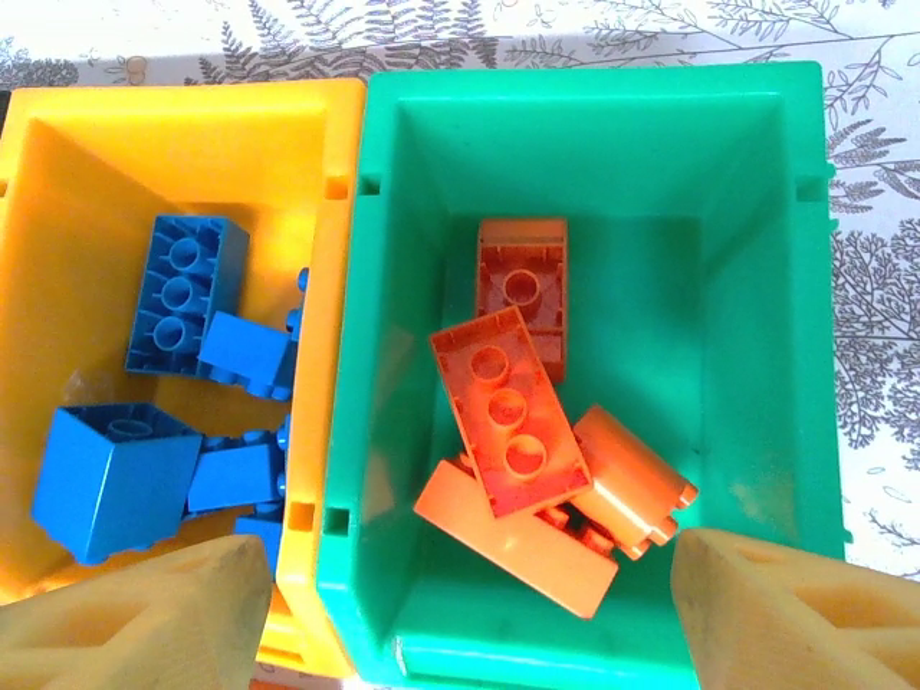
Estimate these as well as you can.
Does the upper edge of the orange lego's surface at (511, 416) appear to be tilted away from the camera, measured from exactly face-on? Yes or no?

yes

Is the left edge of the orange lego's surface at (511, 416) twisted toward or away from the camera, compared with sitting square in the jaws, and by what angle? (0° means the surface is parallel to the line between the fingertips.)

away by 6°

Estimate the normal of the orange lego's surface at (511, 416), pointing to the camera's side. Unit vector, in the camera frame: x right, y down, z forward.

[-0.12, -0.35, -0.93]

